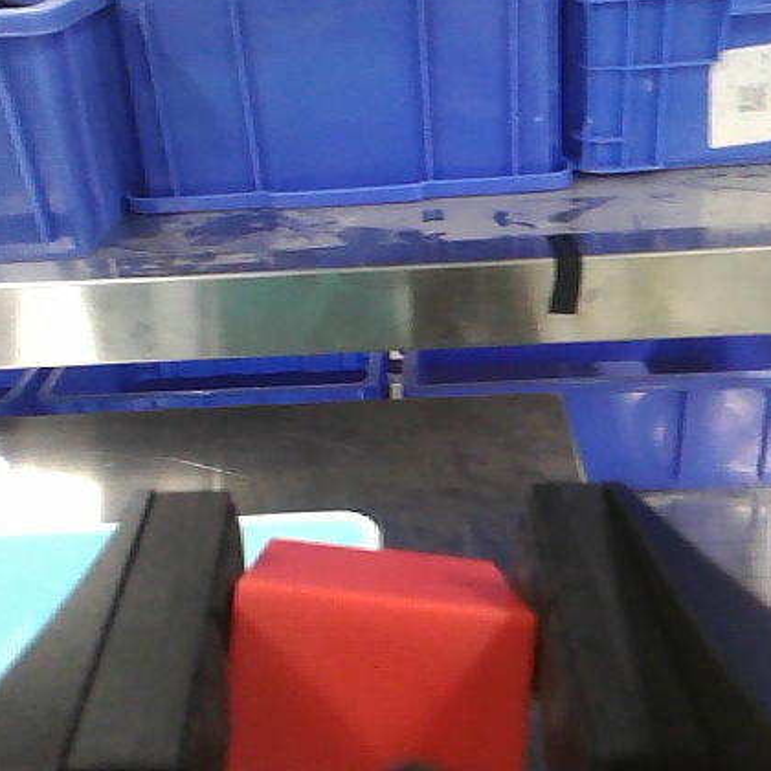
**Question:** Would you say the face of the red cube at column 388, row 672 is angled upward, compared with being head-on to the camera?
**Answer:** no

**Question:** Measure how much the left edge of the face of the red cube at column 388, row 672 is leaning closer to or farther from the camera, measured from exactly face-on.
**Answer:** 0°

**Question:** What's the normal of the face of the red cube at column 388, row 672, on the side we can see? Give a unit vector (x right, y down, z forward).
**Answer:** (-0.01, 0.22, -0.97)

